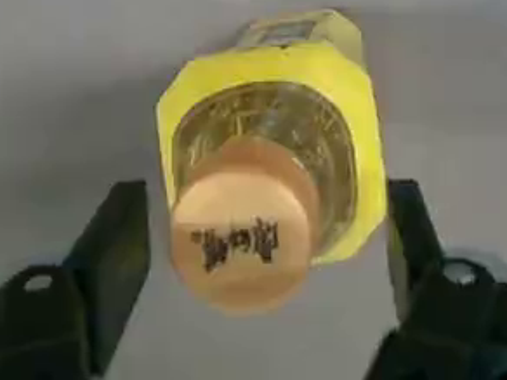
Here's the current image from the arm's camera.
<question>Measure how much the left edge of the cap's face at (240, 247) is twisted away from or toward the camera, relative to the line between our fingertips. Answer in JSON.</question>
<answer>{"direction": "away", "degrees": 2}</answer>
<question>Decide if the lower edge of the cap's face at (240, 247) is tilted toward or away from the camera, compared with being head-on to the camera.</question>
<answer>away</answer>
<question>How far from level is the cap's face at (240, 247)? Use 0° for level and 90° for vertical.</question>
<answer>3 degrees</answer>
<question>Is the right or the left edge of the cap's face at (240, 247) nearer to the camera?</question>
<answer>right</answer>
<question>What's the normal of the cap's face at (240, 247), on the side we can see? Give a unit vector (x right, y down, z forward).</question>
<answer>(-0.12, 0.27, -0.96)</answer>
